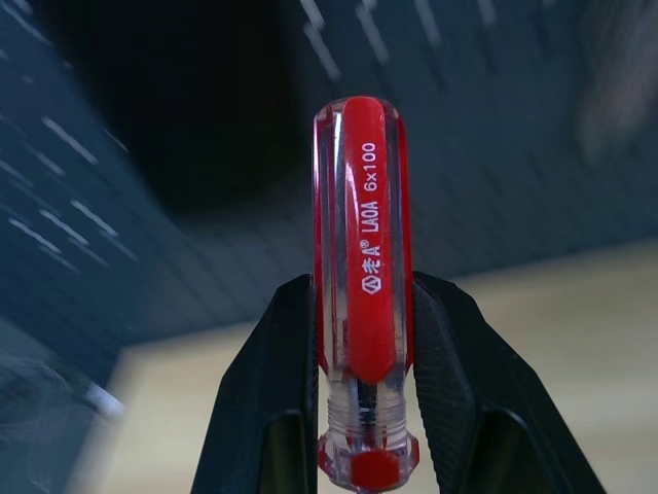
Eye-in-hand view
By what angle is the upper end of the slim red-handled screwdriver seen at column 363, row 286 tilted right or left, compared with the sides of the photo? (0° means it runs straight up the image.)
0 degrees
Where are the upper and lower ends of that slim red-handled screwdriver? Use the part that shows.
column 363, row 95 and column 362, row 493
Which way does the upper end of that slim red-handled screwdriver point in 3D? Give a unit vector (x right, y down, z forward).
x=0.01, y=-0.99, z=0.11
